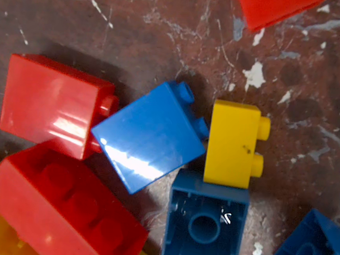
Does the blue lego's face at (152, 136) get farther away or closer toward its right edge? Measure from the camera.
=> Closer.
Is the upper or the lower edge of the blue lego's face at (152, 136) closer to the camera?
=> Upper.
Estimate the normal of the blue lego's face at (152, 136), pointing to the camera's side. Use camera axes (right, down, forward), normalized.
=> [-0.23, 0.22, -0.95]
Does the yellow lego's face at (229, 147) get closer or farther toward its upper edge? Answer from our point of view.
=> Closer.
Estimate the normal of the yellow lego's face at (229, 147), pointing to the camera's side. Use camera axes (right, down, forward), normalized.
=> [-0.22, 0.23, -0.95]
